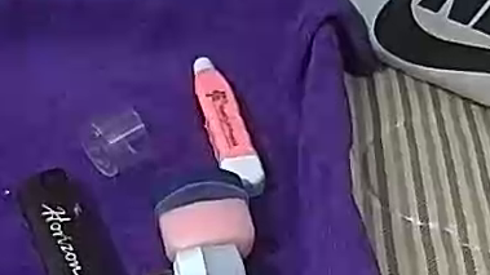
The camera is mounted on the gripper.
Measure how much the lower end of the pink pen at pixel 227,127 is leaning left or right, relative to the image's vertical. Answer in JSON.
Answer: {"direction": "right", "degrees": 22}
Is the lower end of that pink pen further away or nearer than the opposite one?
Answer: nearer
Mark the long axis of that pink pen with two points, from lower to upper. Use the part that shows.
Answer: 254,195 and 199,58
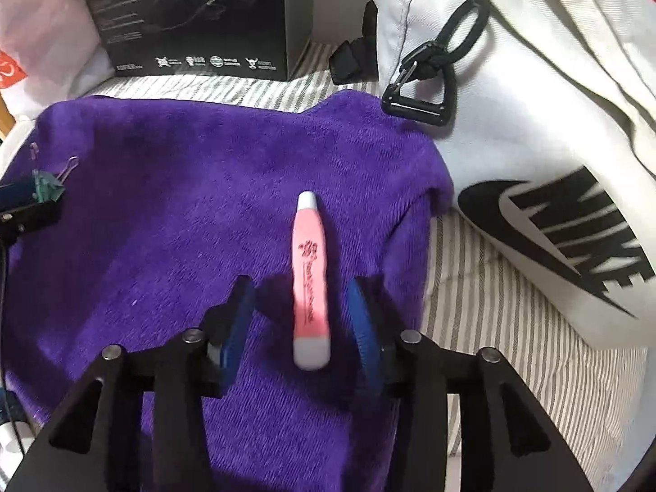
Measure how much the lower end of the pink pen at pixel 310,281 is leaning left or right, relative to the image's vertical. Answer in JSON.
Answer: {"direction": "right", "degrees": 2}
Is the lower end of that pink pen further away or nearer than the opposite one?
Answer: nearer
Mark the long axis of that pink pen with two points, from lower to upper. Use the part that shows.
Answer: 312,370 and 306,191
